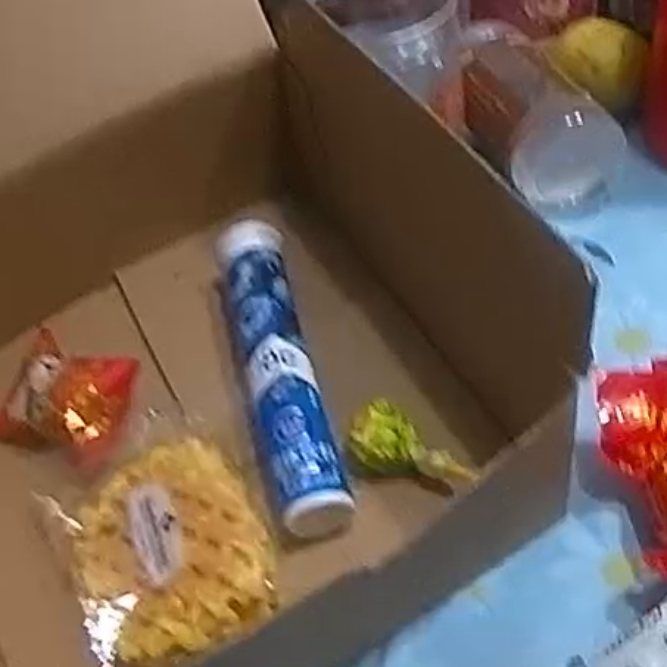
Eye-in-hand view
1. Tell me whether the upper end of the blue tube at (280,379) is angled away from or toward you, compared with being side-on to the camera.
Away
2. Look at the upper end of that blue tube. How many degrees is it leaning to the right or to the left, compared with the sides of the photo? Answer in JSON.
{"direction": "left", "degrees": 15}
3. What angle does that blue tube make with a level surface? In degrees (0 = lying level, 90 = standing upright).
5 degrees
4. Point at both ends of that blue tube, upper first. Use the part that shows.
(241,221) and (326,536)
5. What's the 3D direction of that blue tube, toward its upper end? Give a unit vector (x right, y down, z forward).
[-0.25, -0.76, 0.60]
